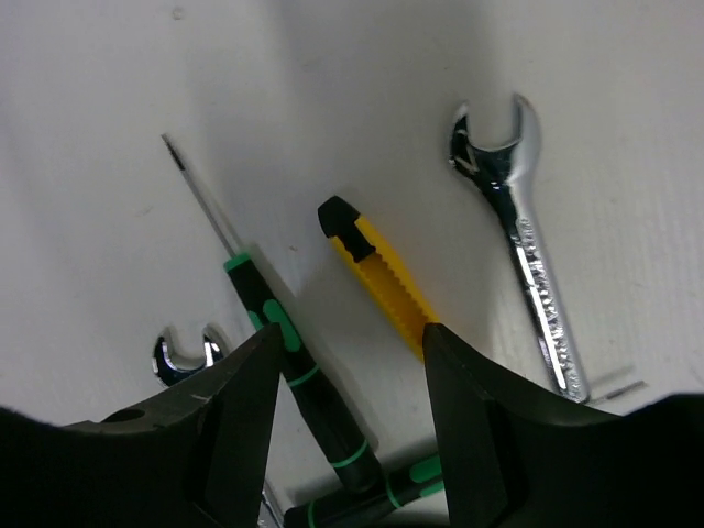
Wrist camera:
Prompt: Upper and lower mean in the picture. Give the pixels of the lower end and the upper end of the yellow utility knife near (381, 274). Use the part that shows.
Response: (436, 349) and (327, 200)

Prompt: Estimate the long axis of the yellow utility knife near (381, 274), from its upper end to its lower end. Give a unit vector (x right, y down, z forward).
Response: [0.59, 0.80, 0.13]

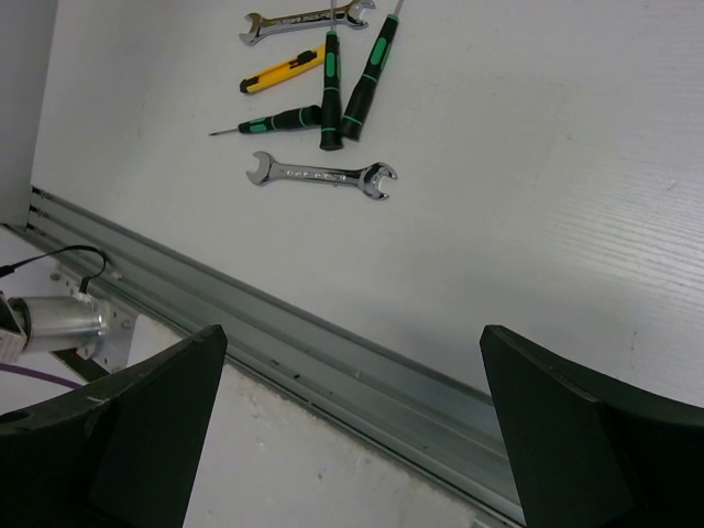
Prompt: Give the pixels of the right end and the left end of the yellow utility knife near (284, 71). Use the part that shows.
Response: (327, 51) and (241, 90)

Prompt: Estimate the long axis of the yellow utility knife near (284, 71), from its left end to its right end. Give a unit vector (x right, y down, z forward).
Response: [0.85, -0.12, -0.51]

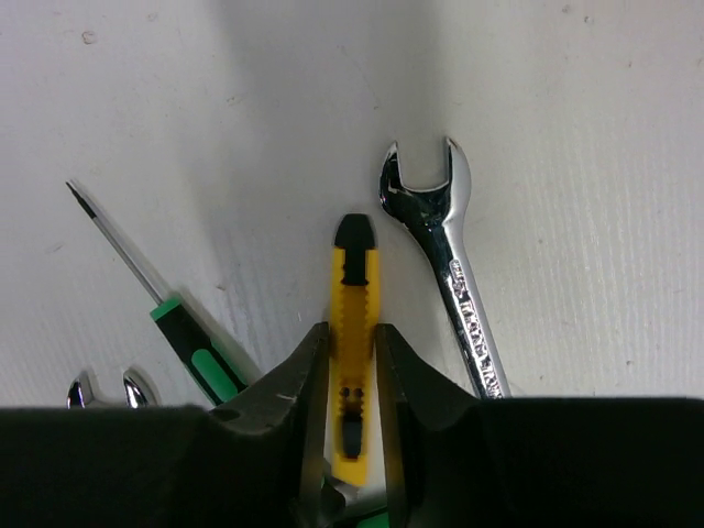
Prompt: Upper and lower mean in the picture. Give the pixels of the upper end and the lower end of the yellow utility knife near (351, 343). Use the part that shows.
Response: (357, 214) and (345, 485)

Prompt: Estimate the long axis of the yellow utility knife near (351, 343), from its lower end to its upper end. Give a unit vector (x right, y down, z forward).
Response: [0.04, -0.98, -0.18]

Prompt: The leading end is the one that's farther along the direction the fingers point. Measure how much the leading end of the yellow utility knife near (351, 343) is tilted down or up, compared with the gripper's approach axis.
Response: up by 53°

